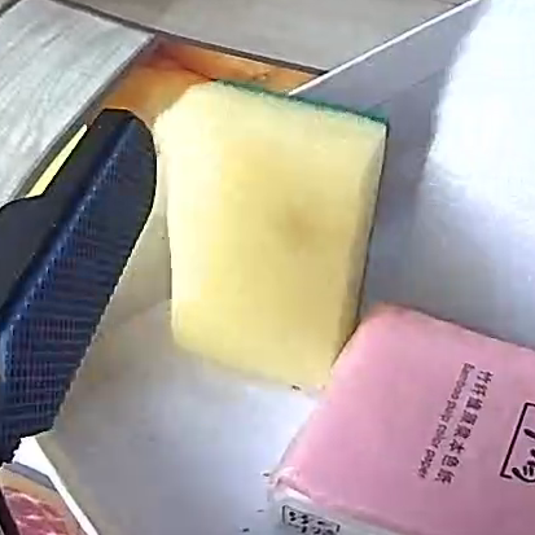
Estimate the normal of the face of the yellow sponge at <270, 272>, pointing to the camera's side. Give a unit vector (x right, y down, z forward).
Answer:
[-0.36, 0.57, -0.74]
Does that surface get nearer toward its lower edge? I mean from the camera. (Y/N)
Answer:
N
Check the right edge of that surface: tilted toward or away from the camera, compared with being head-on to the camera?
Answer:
toward
